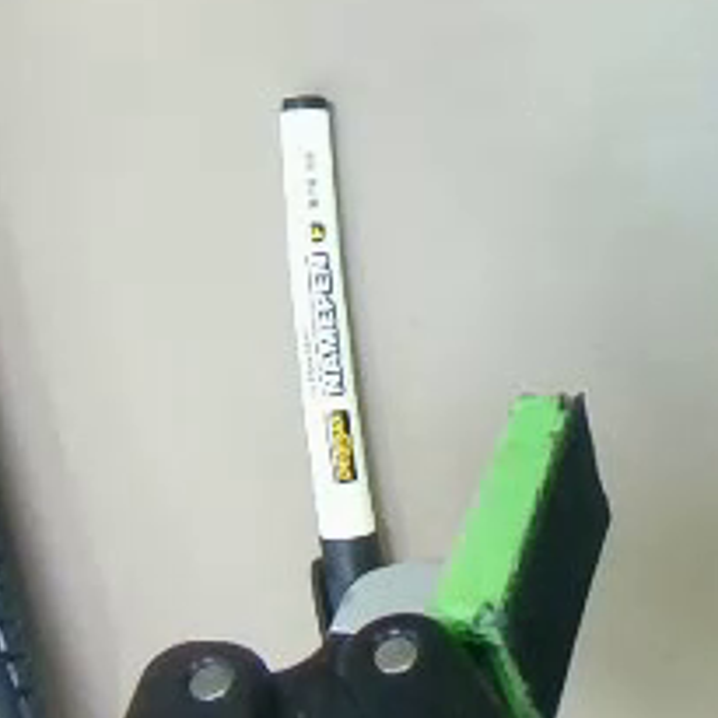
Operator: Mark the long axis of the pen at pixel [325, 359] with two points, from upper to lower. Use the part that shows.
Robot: [308, 96] and [359, 622]
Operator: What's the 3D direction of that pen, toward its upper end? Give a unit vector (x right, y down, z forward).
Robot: (-0.08, -0.99, -0.06)
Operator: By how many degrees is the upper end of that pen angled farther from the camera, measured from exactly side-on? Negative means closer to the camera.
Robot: -4
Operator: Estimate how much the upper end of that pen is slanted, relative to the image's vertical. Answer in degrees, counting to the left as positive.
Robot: 6
